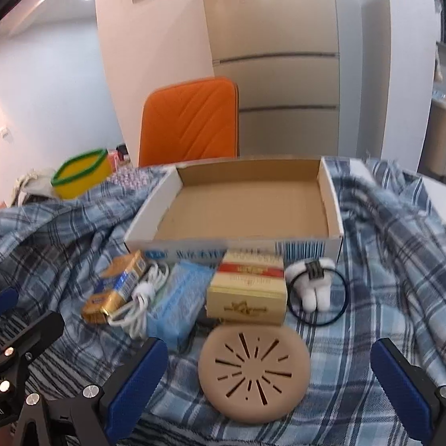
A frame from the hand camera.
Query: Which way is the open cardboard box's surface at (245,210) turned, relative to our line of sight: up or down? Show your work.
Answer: Normal (right, down, forward): [-0.20, -0.76, -0.62]
Result: up
